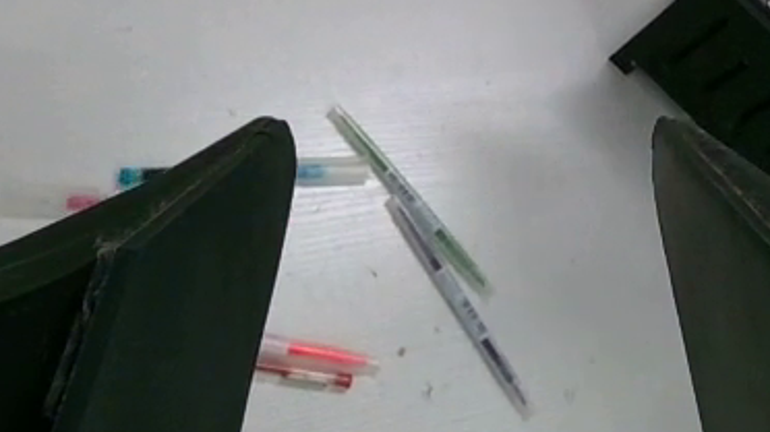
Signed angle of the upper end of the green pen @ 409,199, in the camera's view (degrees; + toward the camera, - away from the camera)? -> -2
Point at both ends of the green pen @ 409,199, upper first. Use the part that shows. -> 332,107 and 488,293
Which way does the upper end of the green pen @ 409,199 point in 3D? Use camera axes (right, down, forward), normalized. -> [-0.65, -0.76, 0.05]
